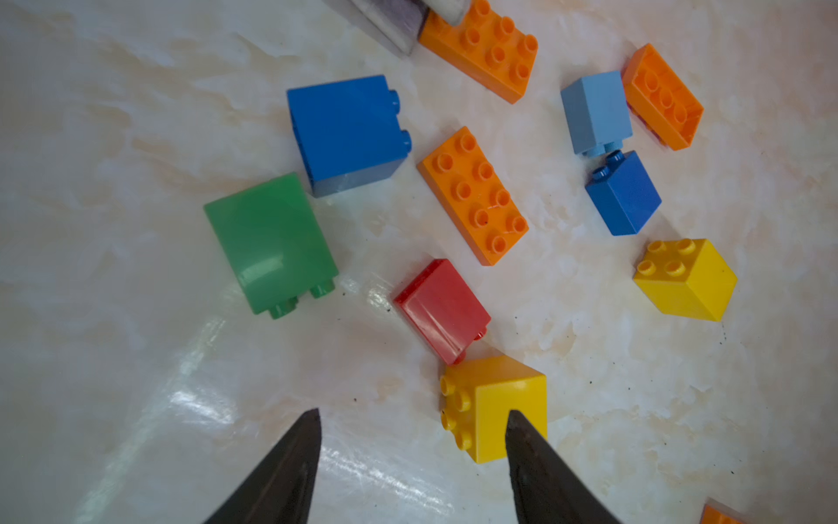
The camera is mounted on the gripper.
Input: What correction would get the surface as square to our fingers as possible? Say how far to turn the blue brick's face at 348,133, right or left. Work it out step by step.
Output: Normal (right, down, forward): (0.34, 0.02, -0.94)
Fingers: (-0.02, -0.47, 0.88)
Result: turn it 21 degrees left
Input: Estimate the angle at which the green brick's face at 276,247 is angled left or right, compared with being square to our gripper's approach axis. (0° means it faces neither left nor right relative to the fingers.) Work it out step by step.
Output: Normal (right, down, forward): (0.33, 0.02, -0.94)
Fingers: (-0.02, -0.47, 0.88)
Result: 20 degrees right
